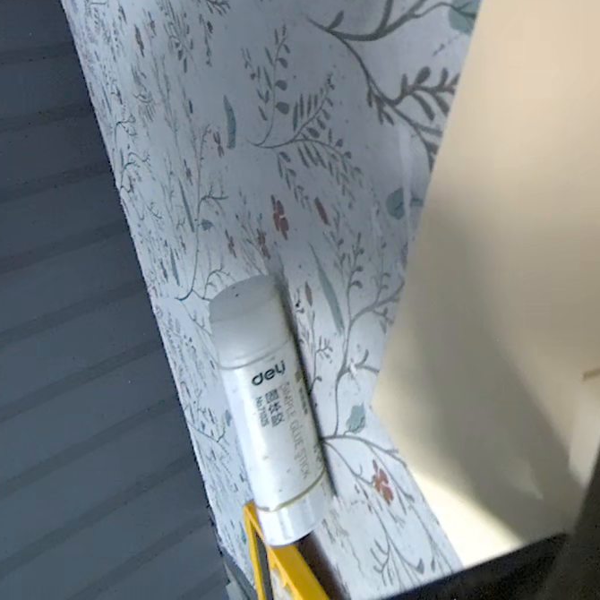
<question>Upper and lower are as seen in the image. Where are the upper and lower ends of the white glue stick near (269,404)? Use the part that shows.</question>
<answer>(237,282) and (304,536)</answer>
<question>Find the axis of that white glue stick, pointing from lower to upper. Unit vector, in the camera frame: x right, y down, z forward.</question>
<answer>[-0.30, -0.90, -0.31]</answer>
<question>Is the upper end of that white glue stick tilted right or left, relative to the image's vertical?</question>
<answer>left</answer>
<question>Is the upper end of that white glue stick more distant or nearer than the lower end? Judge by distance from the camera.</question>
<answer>nearer</answer>
